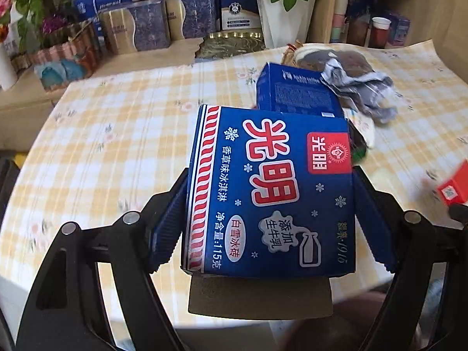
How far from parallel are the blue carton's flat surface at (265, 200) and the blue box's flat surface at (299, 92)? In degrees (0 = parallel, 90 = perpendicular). 10°.
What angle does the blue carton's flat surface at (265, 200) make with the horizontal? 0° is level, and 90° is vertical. 20°.
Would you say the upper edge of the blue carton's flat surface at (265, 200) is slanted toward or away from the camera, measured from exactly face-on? Away.
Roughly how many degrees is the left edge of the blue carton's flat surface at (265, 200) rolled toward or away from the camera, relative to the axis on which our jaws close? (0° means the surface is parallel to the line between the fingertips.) 5° toward.
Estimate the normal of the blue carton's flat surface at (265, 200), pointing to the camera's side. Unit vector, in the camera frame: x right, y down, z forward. [-0.03, -0.26, -0.96]
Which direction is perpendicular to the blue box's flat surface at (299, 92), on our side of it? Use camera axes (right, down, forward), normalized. [0.13, -0.33, -0.94]
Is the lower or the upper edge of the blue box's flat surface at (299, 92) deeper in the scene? Upper.
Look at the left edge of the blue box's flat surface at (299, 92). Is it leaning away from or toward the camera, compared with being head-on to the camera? Toward.
